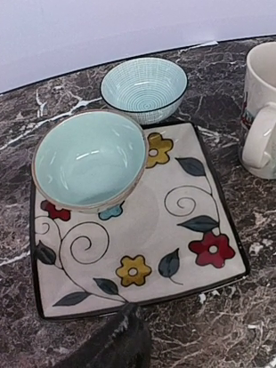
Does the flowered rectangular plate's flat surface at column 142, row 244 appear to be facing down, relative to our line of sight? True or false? False.
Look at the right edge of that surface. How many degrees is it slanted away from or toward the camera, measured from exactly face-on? 10° toward.
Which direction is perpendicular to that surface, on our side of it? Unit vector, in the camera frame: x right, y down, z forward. x=-0.15, y=-0.57, z=-0.81
